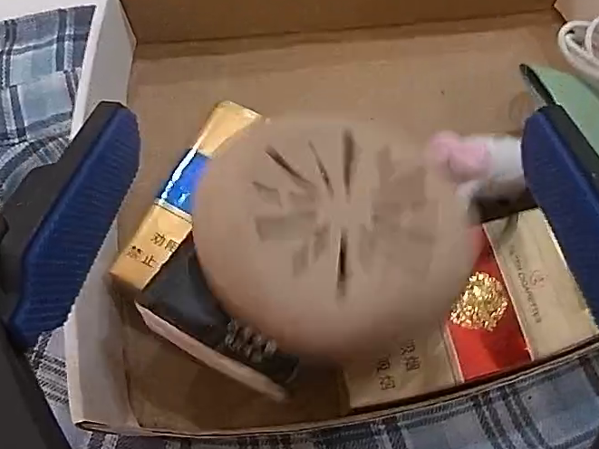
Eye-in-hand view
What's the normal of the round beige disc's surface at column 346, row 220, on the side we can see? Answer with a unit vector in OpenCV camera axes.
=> [0.03, -0.34, -0.94]
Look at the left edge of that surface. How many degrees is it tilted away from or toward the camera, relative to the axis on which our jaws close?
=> toward by 3°
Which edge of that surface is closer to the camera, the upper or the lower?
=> lower
